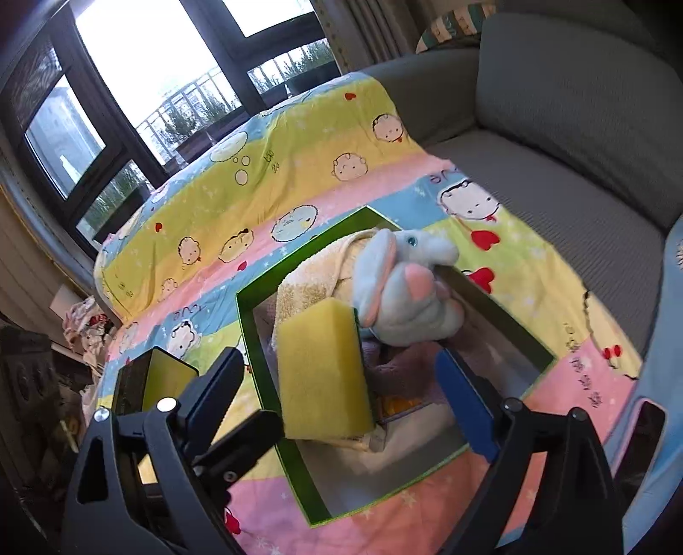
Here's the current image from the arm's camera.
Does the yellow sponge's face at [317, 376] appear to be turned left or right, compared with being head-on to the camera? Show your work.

Normal (right, down, forward): x=-0.62, y=-0.31, z=-0.72
Result: left

